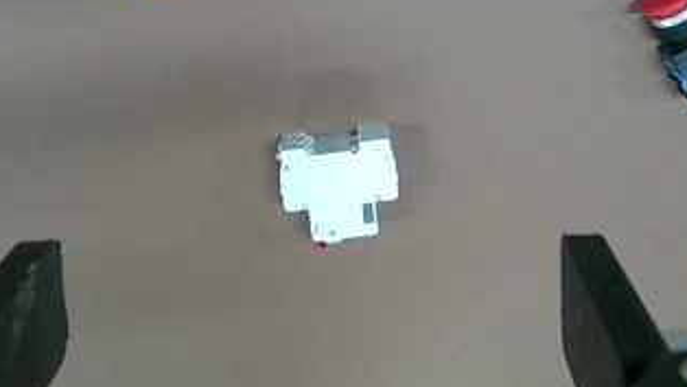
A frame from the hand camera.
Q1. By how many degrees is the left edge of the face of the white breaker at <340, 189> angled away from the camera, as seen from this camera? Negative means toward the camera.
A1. 0

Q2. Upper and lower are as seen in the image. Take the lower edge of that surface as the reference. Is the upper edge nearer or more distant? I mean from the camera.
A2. Nearer.

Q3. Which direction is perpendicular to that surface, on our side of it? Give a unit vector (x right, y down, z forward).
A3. [0.00, 0.39, -0.92]

